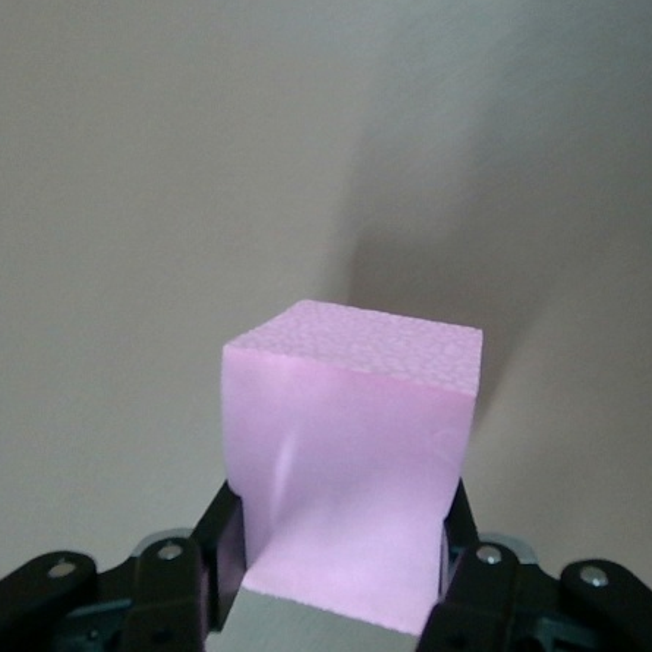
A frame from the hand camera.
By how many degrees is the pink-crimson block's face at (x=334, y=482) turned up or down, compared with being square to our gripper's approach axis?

down by 6°

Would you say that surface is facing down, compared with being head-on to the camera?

yes

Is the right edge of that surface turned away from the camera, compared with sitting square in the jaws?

no

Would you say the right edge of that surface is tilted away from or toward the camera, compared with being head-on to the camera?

toward the camera

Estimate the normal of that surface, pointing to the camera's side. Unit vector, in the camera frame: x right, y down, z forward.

(-0.26, 0.23, -0.94)

